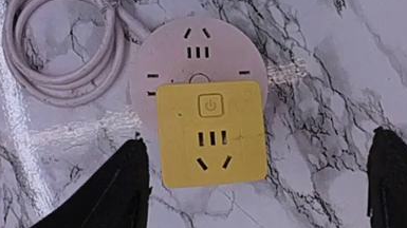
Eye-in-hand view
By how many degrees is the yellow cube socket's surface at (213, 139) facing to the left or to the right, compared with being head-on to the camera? to the right by 6°
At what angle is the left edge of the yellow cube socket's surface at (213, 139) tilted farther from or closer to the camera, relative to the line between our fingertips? closer to the camera by 12°
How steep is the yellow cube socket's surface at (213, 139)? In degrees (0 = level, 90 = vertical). 1°
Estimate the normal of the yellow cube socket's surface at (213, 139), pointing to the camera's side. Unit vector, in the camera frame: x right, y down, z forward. x=0.09, y=0.04, z=-1.00
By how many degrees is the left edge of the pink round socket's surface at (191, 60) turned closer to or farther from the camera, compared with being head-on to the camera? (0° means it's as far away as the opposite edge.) closer to the camera by 4°
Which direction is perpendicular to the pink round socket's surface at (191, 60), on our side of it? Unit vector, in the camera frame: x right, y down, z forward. x=0.09, y=0.01, z=-1.00
